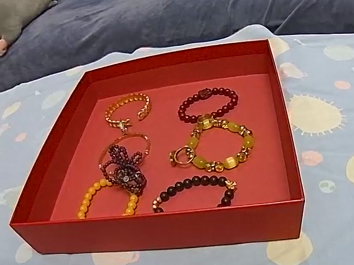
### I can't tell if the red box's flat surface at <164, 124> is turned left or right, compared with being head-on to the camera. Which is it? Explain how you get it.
Normal (right, down, forward): x=-0.25, y=-0.74, z=-0.63
Result: left

